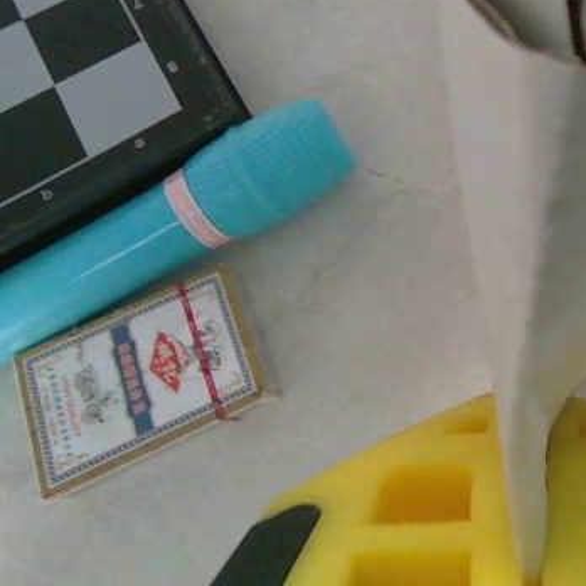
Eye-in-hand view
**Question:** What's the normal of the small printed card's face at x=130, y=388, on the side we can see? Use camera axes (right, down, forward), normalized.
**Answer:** (-0.33, -0.20, -0.92)

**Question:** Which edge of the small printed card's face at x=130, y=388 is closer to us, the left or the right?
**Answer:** The right edge.

